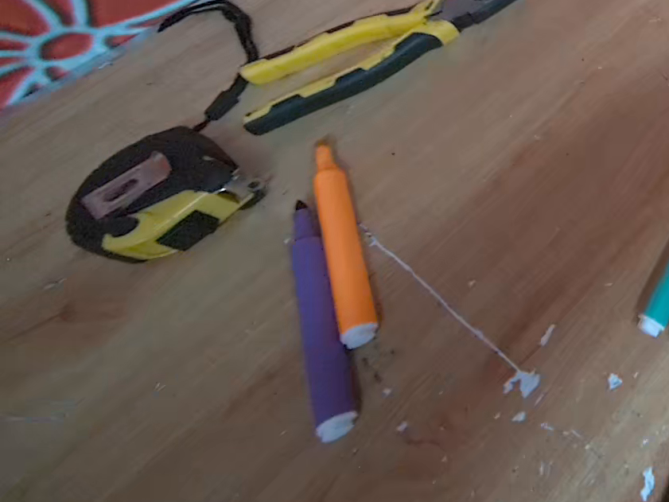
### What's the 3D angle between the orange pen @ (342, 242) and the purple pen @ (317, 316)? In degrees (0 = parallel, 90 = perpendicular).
1 deg

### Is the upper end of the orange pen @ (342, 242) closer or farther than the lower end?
Farther

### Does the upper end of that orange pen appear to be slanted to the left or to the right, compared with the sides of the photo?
Left

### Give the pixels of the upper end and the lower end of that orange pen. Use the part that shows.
(322, 143) and (362, 345)

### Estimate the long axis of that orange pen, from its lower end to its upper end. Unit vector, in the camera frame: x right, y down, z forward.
(-0.22, -0.84, 0.50)

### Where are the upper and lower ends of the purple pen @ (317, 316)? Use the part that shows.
(297, 202) and (339, 438)

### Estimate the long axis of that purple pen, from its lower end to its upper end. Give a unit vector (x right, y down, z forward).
(-0.23, -0.84, 0.49)

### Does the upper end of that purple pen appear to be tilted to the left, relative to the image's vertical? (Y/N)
Y

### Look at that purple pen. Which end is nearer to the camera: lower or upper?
Lower

